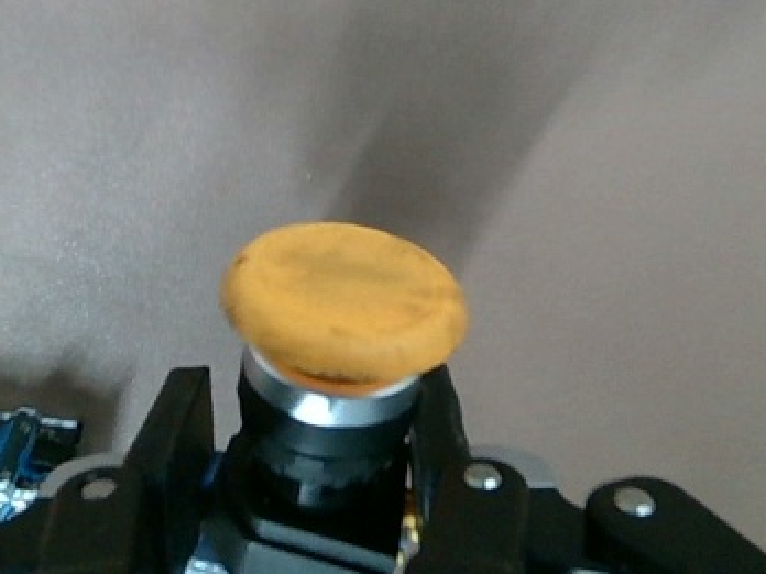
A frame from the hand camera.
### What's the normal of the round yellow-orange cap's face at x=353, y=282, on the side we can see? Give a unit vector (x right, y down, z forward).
(0.17, -0.74, -0.66)

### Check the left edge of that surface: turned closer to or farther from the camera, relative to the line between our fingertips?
Closer to the camera.

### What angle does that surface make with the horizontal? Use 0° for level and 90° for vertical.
77°.

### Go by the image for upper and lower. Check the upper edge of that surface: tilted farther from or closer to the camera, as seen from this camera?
Farther from the camera.

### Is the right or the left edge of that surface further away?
The right edge.

